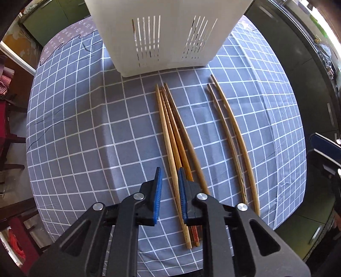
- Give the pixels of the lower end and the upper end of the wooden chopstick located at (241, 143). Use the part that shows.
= (257, 216) and (211, 74)
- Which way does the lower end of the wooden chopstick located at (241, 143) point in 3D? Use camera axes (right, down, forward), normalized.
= [0.37, 0.93, -0.06]
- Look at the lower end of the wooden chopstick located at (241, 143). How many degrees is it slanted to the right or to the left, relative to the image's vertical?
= 18° right
